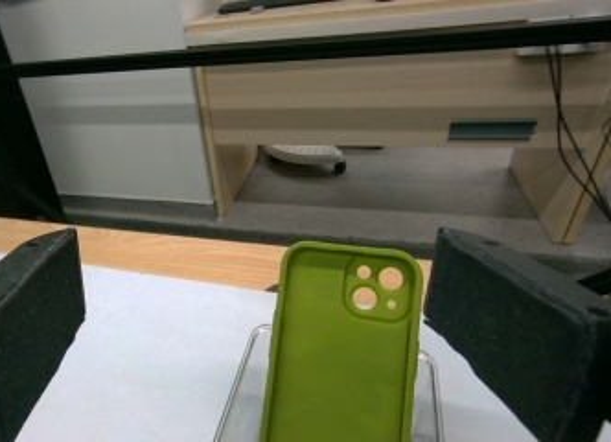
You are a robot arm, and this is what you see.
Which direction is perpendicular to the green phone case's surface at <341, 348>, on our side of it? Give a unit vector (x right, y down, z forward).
[-0.06, -0.26, -0.96]
